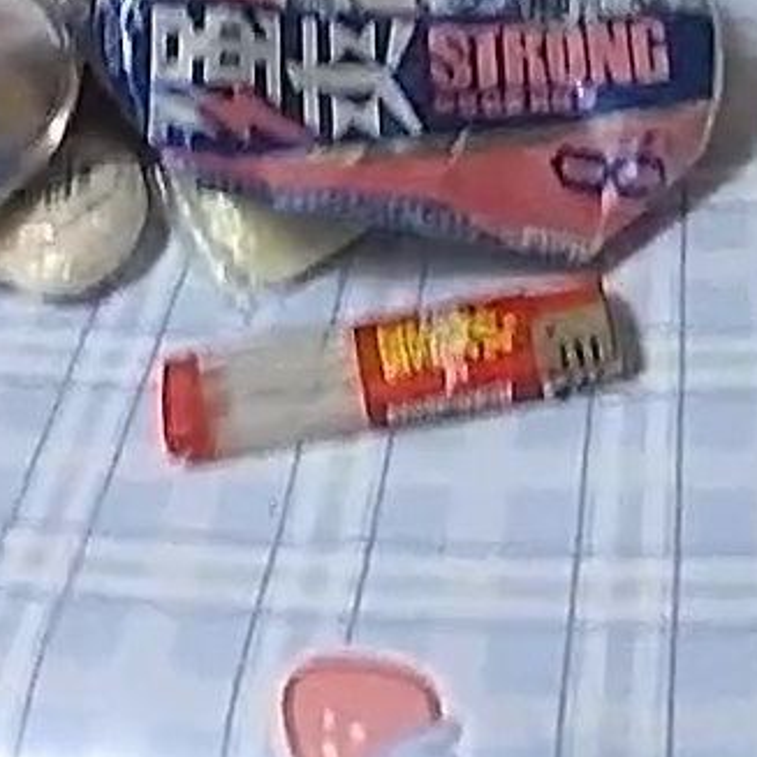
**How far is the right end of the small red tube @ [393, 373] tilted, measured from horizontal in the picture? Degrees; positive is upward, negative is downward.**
10

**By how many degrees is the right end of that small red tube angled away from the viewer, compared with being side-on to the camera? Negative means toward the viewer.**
-6

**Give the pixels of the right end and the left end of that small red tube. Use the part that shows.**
[635, 327] and [150, 415]

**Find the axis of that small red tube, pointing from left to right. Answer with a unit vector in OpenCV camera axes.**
x=0.98, y=-0.18, z=-0.12

